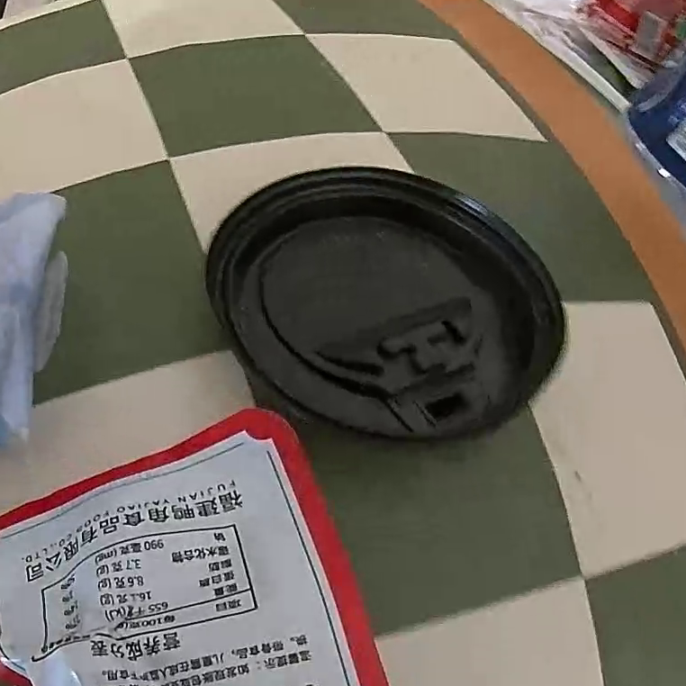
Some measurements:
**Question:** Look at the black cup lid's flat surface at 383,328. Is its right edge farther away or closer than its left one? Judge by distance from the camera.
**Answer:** Farther away.

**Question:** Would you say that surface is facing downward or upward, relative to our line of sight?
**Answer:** Up.

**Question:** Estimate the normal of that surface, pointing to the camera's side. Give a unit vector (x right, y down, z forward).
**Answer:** x=0.19, y=-0.53, z=-0.83

